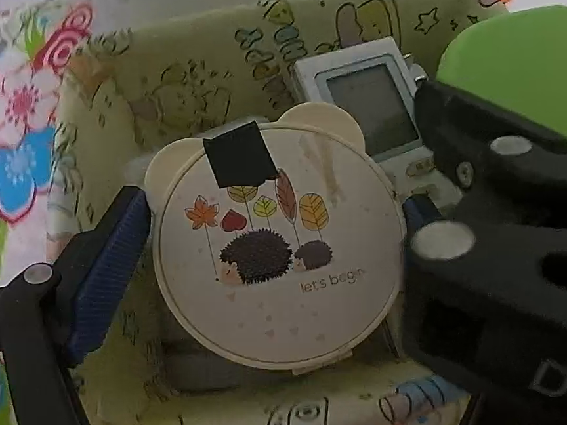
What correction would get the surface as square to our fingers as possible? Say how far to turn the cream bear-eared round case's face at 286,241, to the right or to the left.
Turn it 1 deg right.
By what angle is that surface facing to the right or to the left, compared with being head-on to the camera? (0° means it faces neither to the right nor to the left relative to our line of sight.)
2 deg right.
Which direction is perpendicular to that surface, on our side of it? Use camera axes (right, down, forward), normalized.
(0.03, -0.20, -0.98)
